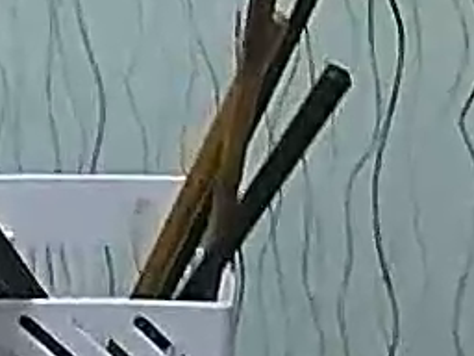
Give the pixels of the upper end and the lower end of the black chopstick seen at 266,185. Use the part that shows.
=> 343,68 and 188,302
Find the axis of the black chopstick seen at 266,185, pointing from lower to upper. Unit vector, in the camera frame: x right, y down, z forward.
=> (0.44, -0.68, -0.59)
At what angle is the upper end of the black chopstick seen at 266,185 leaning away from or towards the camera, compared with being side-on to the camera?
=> 36° towards the camera
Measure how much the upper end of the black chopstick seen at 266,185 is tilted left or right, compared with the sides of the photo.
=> 34° right
